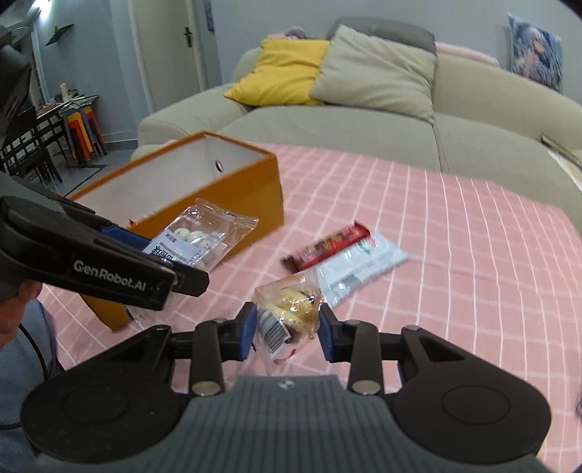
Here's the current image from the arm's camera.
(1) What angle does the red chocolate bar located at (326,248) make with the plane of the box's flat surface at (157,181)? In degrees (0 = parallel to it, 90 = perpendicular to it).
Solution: 11 degrees
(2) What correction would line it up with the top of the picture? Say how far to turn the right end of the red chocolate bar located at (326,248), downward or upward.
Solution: Turn it 28 degrees down
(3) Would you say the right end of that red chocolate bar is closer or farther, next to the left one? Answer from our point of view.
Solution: Farther
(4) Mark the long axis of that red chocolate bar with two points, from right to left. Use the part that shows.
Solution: (367,226) and (286,269)
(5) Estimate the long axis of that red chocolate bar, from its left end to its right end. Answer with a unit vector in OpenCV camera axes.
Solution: [0.85, -0.41, 0.35]
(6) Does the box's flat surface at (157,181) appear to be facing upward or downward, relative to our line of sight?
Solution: Down
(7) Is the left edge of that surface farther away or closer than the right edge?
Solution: Closer
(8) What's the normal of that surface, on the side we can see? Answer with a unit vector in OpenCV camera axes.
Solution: [0.67, 0.44, -0.59]
